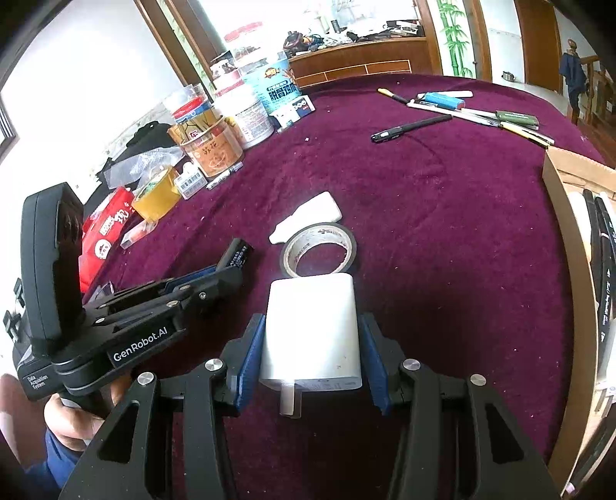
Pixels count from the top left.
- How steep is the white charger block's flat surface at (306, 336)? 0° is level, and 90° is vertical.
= 9°.
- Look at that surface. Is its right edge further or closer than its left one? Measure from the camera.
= Closer.
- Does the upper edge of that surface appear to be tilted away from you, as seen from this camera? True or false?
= True.
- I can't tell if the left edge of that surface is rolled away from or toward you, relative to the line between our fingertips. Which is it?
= Away.
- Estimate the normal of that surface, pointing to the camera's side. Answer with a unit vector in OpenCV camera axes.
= (-0.17, -0.64, -0.75)
